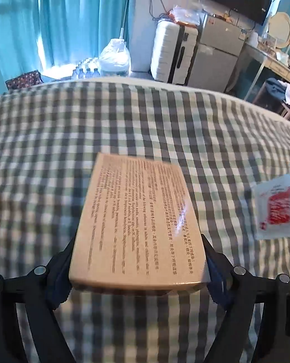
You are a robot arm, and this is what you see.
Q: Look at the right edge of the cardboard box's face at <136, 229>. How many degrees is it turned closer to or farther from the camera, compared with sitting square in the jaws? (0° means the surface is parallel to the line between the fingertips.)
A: 9 degrees farther from the camera
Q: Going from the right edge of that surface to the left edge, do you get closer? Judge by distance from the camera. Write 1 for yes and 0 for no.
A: 1
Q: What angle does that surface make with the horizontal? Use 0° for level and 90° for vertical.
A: 24 degrees
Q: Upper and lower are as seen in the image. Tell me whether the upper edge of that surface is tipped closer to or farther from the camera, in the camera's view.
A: Farther from the camera
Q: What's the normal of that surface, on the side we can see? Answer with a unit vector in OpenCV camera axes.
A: [0.19, -0.75, -0.63]
